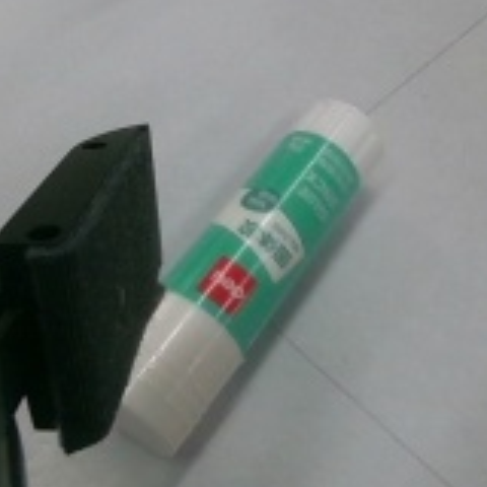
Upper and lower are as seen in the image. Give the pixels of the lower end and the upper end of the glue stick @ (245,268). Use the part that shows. (130,436) and (356,108)
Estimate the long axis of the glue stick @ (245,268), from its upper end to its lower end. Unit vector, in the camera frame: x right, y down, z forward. x=-0.52, y=0.73, z=-0.45
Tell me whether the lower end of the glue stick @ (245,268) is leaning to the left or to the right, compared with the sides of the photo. to the left
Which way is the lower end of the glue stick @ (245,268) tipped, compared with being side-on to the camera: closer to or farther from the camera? closer to the camera
